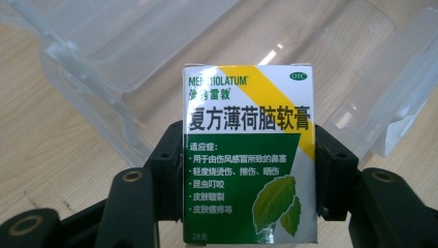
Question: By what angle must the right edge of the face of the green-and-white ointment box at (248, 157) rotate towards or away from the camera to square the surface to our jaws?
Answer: turn it away from the camera by 1°

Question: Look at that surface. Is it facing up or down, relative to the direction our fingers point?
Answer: up

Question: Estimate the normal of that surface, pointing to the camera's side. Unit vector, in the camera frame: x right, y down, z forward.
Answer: (-0.02, -0.09, -1.00)

